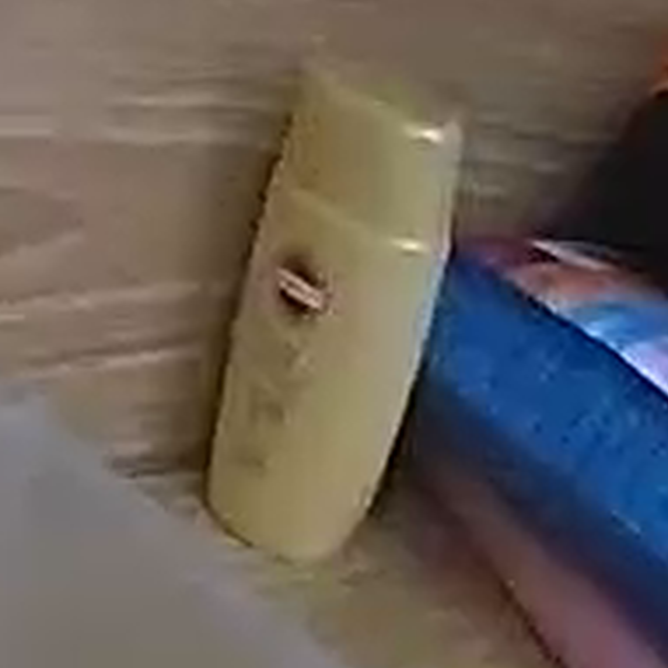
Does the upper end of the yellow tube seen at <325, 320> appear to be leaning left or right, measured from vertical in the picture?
right
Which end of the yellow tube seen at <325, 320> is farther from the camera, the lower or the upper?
lower
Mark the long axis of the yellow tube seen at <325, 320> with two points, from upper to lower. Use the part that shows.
<386, 82> and <261, 557>
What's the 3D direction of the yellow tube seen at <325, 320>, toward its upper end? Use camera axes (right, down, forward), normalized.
(0.24, -0.90, -0.37)
